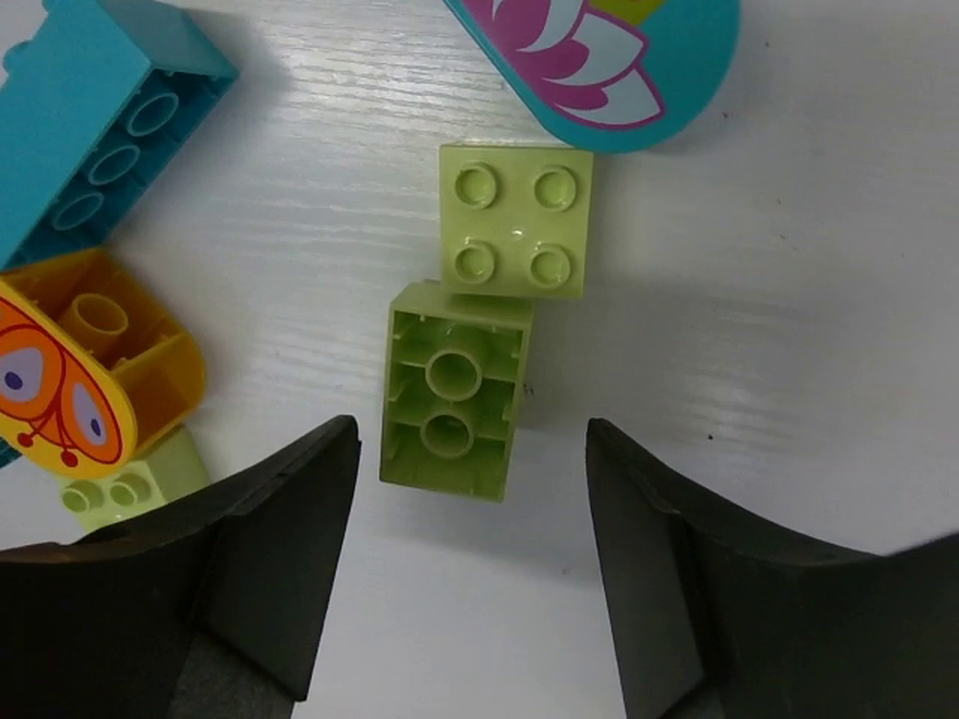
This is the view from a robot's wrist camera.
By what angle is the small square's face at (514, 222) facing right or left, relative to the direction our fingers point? 6° left.
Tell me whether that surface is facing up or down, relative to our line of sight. Down.
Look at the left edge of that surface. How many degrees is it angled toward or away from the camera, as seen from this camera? 4° away from the camera.
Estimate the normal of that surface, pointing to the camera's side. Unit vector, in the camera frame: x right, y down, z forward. [-0.12, 0.40, -0.91]
